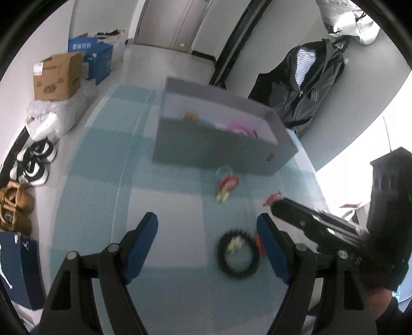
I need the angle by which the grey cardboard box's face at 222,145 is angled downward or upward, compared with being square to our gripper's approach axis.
42 degrees down
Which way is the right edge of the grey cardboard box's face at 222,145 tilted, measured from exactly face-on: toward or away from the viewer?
away
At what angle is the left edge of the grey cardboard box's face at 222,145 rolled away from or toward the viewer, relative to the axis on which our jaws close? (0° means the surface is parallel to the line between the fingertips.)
8 degrees toward
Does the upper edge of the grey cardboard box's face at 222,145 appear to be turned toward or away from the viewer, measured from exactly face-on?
toward
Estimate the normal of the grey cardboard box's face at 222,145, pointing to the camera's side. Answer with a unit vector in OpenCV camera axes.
(0.13, 0.81, -0.57)
